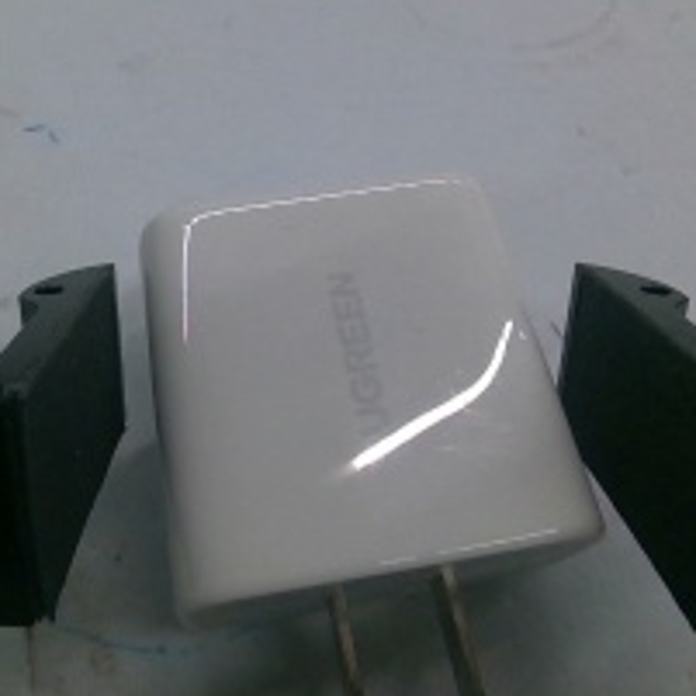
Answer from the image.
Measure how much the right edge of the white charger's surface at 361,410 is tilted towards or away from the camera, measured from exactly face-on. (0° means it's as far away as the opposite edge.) away from the camera by 7 deg
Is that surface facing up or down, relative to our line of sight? up
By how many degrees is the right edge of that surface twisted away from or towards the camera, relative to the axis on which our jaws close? away from the camera by 1 deg
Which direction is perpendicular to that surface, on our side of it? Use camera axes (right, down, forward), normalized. (0.10, -0.38, -0.92)
